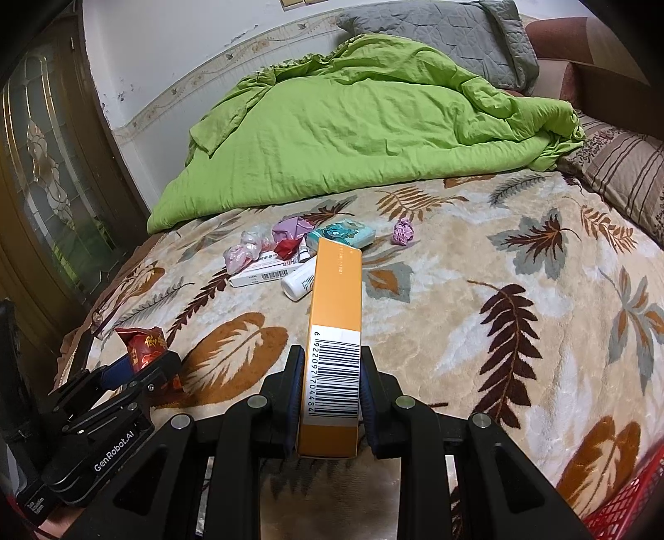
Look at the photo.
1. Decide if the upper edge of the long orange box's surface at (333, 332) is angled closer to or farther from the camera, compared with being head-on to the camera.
Farther.
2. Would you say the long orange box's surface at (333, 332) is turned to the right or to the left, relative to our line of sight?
Right.
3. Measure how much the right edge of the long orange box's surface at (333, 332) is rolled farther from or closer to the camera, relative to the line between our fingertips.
Farther by 12 degrees.
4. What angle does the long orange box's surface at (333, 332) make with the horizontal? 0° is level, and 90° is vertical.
34 degrees.
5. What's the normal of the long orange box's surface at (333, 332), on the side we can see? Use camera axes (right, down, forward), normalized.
(0.22, -0.50, -0.84)
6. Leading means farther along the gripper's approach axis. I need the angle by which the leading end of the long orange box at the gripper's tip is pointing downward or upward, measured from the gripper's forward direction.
Up by 48 degrees.
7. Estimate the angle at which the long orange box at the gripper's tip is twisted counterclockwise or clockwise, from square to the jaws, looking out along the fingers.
CW by 5 degrees.
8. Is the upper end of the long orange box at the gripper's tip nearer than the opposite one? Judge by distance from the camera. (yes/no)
No.
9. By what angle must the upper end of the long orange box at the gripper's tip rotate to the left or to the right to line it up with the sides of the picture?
Turn it left by 4 degrees.
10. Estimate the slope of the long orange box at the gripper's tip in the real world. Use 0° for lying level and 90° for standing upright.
20 degrees.
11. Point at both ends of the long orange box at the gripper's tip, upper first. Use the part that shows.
(339, 238) and (324, 458)
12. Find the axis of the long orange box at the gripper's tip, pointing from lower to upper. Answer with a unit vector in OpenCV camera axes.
(0.06, -0.86, 0.51)
